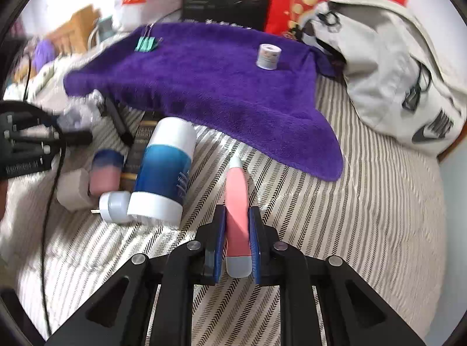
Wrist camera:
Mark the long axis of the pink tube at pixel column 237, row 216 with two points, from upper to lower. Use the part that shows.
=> column 236, row 154 and column 238, row 278
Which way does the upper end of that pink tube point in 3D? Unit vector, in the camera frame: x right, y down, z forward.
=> [-0.01, -0.86, 0.50]
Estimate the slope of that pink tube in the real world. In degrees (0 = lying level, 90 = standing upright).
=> 2 degrees
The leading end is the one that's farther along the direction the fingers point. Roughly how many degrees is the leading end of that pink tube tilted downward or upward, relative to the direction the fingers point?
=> 42 degrees up
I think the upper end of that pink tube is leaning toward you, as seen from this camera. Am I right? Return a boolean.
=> false
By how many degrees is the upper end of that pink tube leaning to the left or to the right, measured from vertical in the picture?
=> 1 degree left
